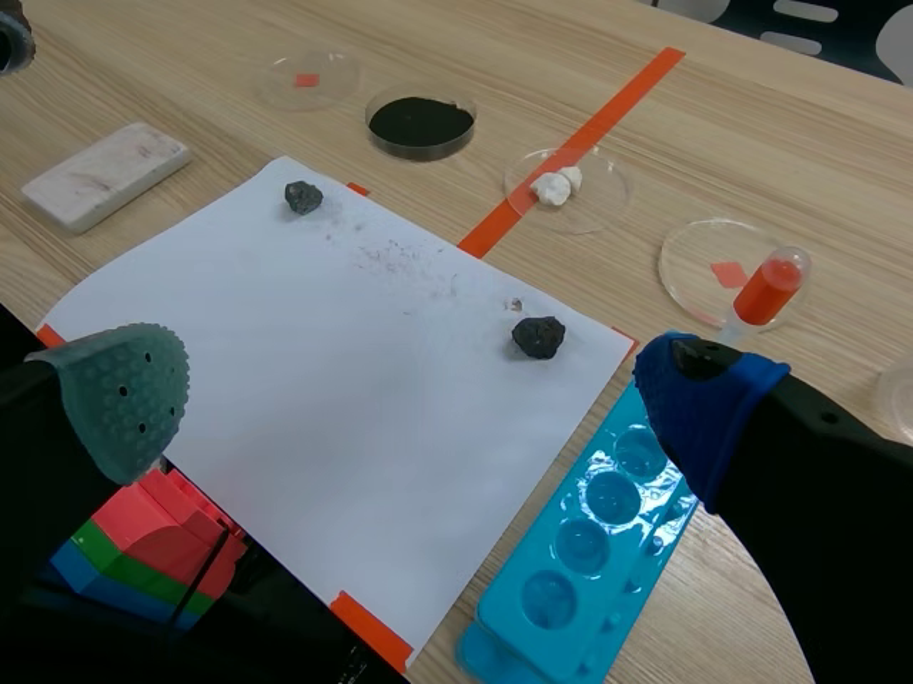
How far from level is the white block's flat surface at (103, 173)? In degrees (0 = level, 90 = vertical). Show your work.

Normal (right, down, forward): [0.00, -0.54, -0.84]
Up: [-0.01, -0.55, -0.83]
Result: 1 degree

